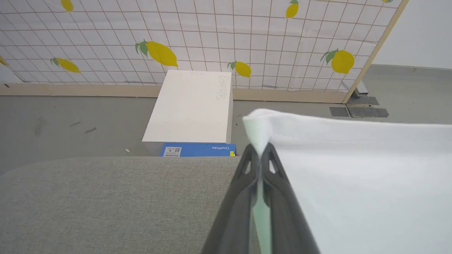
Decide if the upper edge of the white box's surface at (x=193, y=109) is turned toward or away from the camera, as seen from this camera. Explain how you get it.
Normal (right, down, forward): x=-0.08, y=-0.58, z=-0.81
Result: Away

